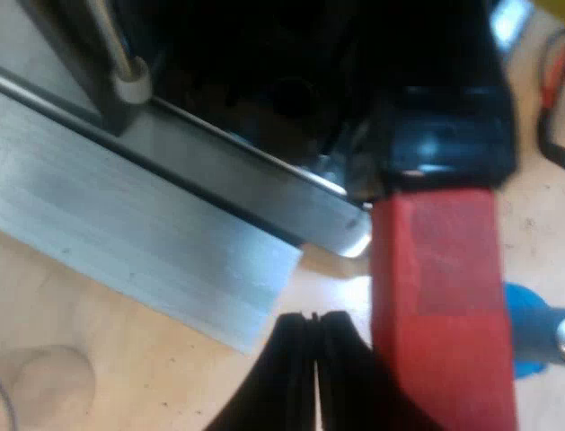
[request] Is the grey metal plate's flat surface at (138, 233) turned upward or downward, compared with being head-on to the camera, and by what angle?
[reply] 7 degrees upward
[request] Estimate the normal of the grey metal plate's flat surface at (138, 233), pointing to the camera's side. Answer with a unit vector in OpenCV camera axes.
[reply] (0.08, -0.15, -0.98)
